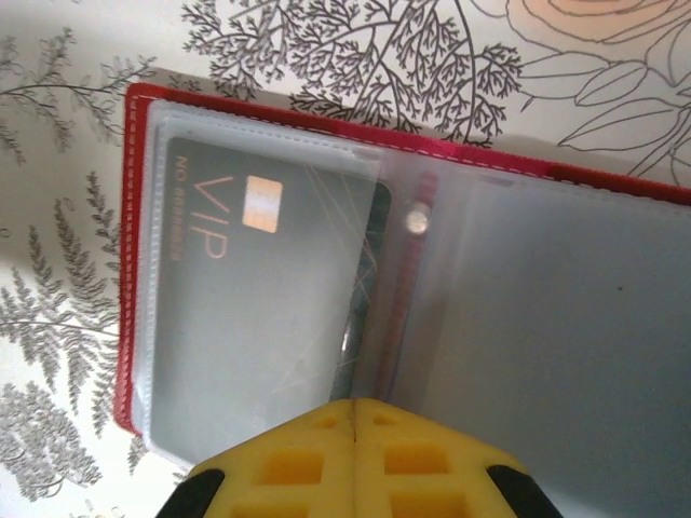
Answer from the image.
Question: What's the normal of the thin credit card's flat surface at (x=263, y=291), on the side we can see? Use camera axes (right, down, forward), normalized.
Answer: (-0.39, 0.20, -0.90)

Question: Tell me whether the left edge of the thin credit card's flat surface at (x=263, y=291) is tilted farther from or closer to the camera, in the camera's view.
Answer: farther

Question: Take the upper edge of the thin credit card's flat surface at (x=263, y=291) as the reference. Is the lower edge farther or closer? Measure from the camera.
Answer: farther

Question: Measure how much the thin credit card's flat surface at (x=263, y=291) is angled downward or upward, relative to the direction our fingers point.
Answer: 13 degrees up

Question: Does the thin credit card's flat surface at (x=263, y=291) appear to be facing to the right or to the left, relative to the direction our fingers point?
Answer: left

